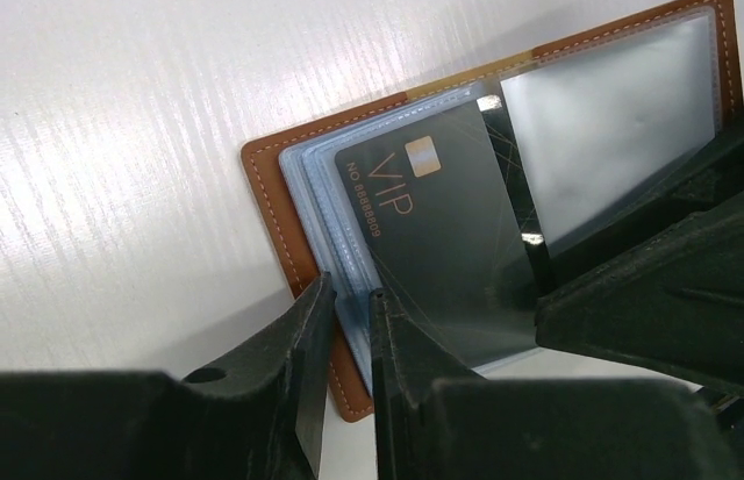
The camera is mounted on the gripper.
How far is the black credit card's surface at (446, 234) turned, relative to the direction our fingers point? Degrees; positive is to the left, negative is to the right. -10
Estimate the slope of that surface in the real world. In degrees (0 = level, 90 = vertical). 14 degrees
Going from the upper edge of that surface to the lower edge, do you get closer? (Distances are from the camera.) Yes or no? No
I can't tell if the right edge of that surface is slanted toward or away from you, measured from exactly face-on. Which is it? Away from me
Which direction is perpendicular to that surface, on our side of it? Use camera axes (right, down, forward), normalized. (0.12, 0.17, -0.98)
